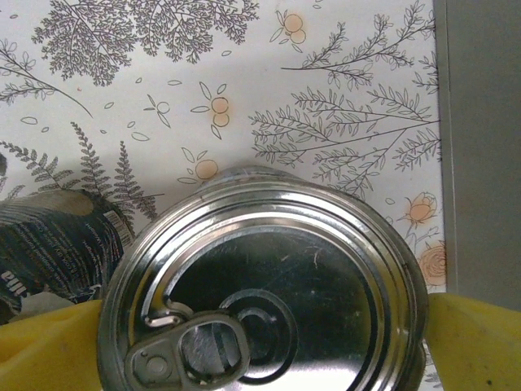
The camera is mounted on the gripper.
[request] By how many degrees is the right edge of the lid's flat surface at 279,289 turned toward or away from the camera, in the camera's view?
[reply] 6° away.
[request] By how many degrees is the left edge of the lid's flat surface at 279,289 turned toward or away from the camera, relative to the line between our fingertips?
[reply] 4° toward.
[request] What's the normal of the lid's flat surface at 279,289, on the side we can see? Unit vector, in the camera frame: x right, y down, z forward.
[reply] (0.05, 0.02, -1.00)
